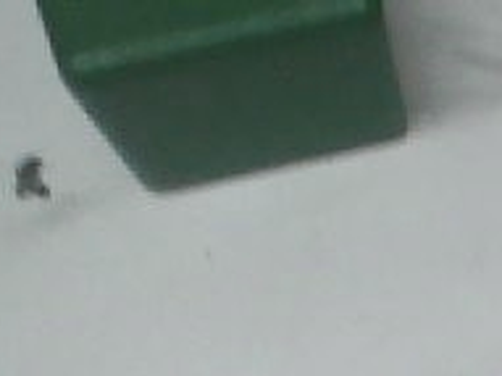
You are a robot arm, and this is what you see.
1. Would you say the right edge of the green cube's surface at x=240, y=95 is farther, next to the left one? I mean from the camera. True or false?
True
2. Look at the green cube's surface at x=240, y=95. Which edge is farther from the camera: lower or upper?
The lower edge
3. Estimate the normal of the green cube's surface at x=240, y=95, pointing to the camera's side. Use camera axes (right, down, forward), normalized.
x=0.23, y=0.90, z=-0.38
